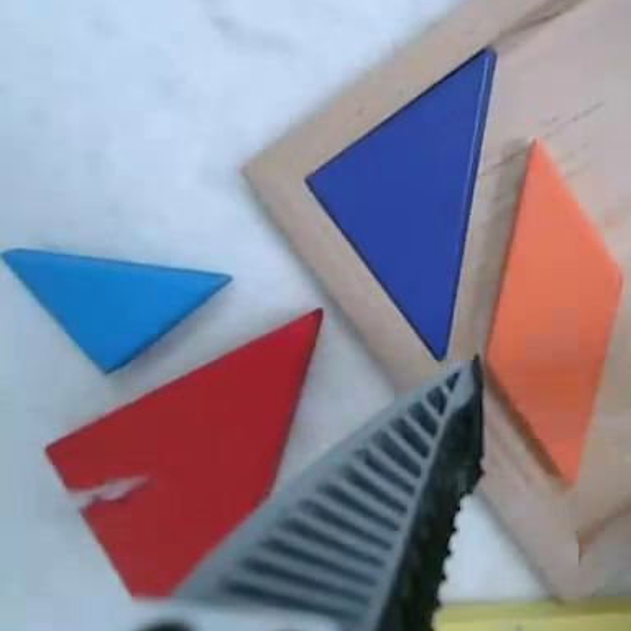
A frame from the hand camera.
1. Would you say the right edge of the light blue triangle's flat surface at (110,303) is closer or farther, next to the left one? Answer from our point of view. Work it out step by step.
Normal (right, down, forward): (-0.28, 0.18, -0.94)
Result: closer
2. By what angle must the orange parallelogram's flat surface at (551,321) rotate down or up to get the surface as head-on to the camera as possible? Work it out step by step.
Normal (right, down, forward): (-0.23, 0.17, -0.96)
Result: turn it up by 10°
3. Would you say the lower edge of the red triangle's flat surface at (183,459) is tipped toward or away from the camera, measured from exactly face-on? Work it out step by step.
Normal (right, down, forward): (-0.30, 0.17, -0.94)
Result: away
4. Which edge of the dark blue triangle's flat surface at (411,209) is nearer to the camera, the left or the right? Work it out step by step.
Normal (right, down, forward): (-0.27, 0.20, -0.94)
Result: right
